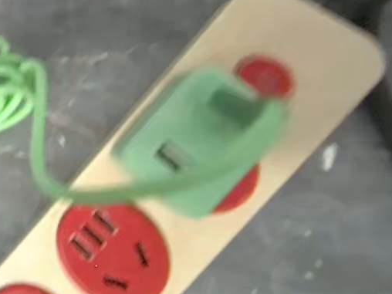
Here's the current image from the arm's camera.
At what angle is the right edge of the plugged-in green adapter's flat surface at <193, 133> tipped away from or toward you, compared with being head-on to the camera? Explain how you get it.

Normal (right, down, forward): [0.09, 0.00, -1.00]
Result: 5 degrees away

